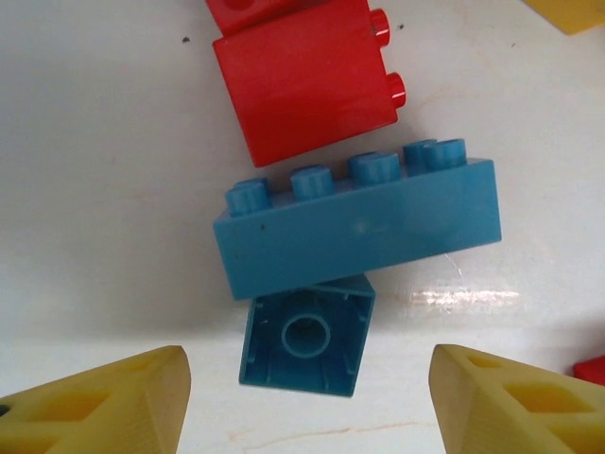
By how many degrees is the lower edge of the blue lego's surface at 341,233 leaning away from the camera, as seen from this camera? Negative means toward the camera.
13
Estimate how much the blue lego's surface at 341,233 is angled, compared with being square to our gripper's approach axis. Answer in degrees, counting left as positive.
-3
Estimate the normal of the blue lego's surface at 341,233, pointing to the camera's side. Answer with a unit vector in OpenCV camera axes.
x=0.03, y=0.21, z=-0.98
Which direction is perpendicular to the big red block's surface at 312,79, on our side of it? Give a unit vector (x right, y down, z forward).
x=0.05, y=0.23, z=-0.97
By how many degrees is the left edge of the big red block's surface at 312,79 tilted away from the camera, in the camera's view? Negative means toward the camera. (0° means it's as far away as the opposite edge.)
-5
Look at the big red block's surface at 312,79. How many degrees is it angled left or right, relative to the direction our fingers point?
4° right
